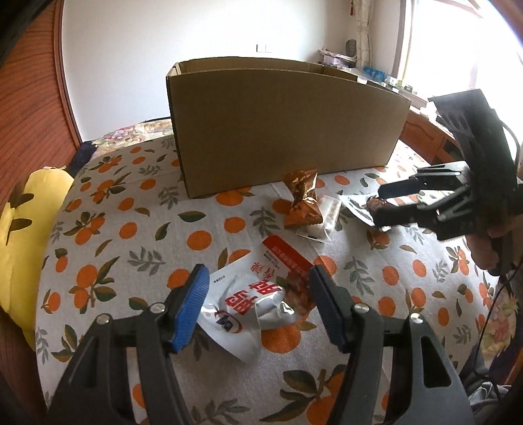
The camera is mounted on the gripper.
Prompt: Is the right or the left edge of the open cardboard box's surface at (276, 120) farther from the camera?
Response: Right.

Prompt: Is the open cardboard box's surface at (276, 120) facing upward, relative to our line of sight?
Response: No.

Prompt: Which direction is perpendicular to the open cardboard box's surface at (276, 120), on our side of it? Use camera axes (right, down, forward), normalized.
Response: [0.35, 0.72, -0.59]

